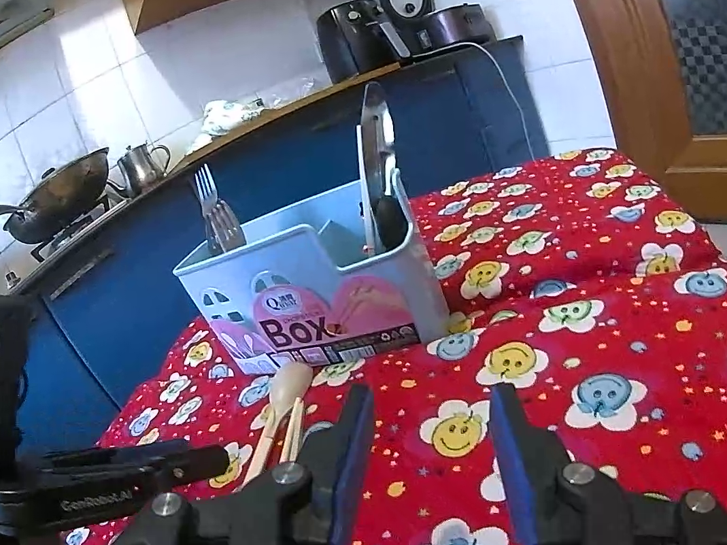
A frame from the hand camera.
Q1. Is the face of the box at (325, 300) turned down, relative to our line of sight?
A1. Yep

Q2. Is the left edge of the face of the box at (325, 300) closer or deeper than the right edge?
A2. Deeper

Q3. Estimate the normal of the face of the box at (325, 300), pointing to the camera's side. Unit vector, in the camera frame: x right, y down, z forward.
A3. x=-0.16, y=0.49, z=-0.86

